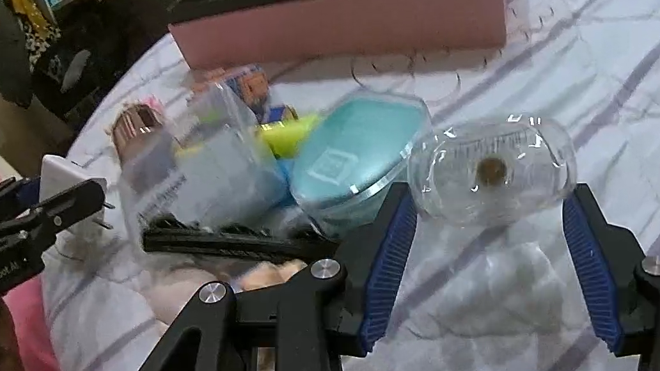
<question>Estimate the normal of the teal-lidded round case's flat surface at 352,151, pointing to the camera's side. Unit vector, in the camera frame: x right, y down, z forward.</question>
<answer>x=-0.36, y=-0.58, z=-0.73</answer>
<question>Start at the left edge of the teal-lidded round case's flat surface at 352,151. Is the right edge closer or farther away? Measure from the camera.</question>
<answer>Closer</answer>
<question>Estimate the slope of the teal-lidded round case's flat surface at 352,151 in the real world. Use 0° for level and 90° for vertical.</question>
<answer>1°</answer>
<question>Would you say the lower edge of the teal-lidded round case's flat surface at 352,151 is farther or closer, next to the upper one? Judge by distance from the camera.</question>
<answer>Closer</answer>
